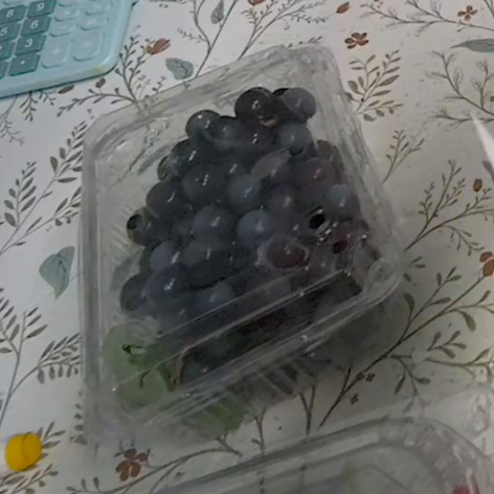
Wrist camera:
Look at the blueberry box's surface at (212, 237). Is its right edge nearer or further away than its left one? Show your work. Normal (right, down, forward): (-0.49, -0.53, -0.69)
Result: Nearer.
